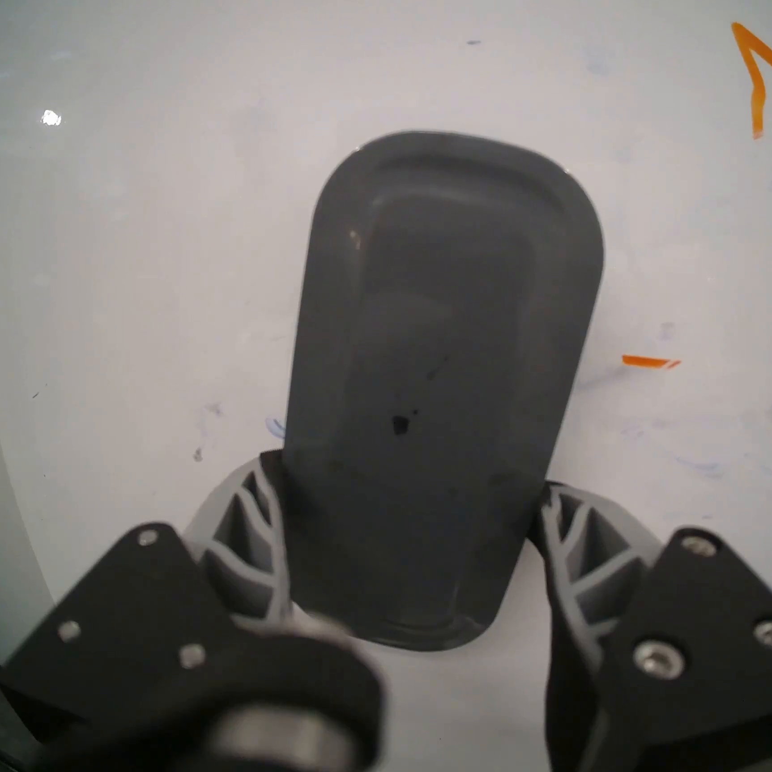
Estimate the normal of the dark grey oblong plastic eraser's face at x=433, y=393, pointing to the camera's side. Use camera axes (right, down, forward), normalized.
[-0.15, 0.27, -0.95]

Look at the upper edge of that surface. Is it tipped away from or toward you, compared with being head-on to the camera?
toward me

